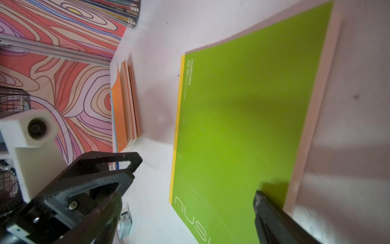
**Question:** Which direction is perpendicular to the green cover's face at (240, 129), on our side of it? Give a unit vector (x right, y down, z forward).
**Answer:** (-0.75, 0.04, -0.66)

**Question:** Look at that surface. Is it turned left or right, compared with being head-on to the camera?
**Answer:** left

